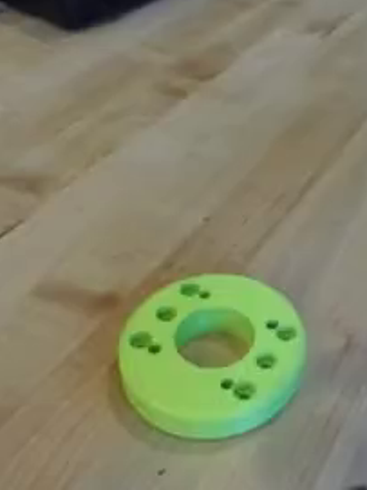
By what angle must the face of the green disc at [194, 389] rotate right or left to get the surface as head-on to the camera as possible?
turn it right by 4 degrees

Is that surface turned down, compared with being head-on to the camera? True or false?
false

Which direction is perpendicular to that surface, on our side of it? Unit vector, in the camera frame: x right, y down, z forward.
(-0.05, -0.72, -0.70)

